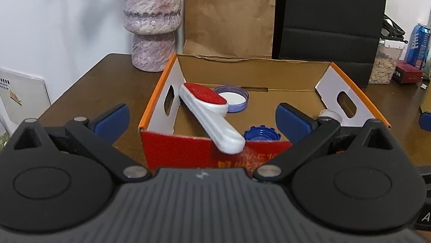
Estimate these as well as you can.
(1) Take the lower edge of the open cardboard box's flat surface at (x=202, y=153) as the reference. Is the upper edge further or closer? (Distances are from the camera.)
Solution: Closer.
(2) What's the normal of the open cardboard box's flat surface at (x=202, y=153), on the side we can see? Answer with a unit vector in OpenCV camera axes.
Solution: x=-0.03, y=0.67, z=-0.74
